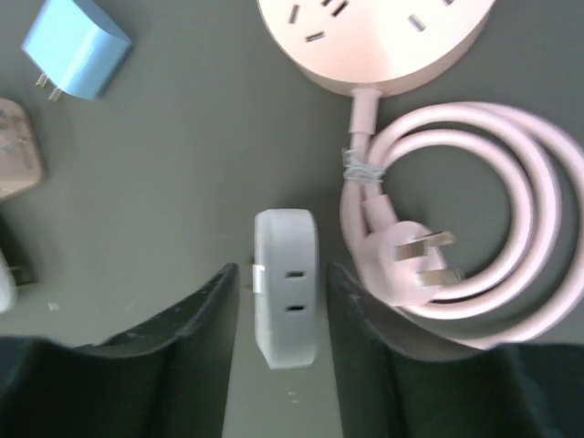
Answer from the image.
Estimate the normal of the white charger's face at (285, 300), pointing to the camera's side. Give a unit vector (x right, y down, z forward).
x=0.24, y=0.10, z=-0.97
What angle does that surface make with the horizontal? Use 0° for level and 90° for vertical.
31 degrees
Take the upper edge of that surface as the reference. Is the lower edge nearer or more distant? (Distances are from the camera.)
more distant
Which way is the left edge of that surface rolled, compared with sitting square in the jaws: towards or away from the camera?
towards
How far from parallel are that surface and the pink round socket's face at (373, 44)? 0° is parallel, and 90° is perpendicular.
31 degrees
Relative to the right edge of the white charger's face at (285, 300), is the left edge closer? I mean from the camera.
yes
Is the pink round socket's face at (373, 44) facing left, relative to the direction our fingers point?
yes
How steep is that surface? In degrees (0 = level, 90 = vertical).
3 degrees
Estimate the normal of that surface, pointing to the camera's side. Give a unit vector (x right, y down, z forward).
x=-0.29, y=0.15, z=-0.94
